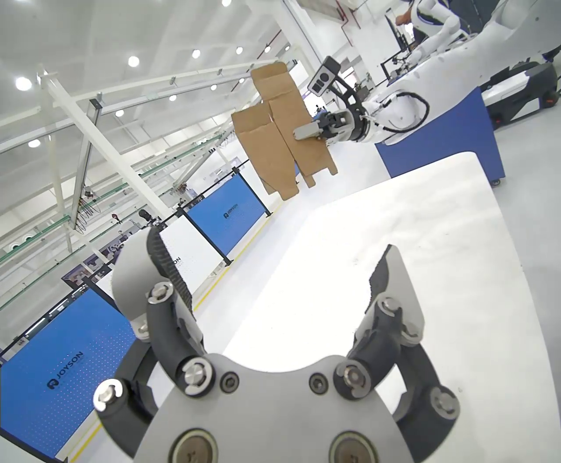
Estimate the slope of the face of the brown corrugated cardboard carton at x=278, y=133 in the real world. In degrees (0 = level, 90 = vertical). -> 79°
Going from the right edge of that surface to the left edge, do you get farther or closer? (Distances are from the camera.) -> Closer
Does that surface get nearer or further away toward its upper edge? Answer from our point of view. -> Further away
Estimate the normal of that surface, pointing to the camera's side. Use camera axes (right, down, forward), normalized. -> [0.31, -0.07, -0.95]
